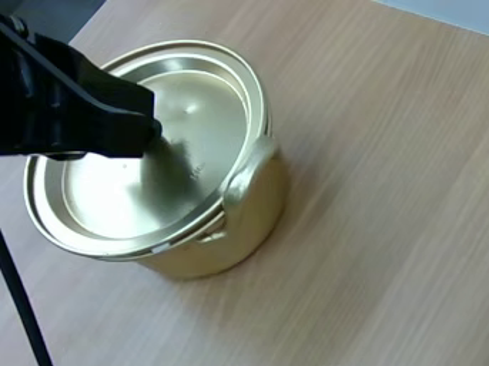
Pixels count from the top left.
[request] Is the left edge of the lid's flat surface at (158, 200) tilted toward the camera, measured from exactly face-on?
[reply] No.
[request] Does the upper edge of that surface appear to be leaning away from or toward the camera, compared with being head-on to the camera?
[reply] Away from the camera.
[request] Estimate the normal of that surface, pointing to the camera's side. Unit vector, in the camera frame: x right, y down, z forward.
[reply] x=-0.49, y=-0.54, z=-0.69
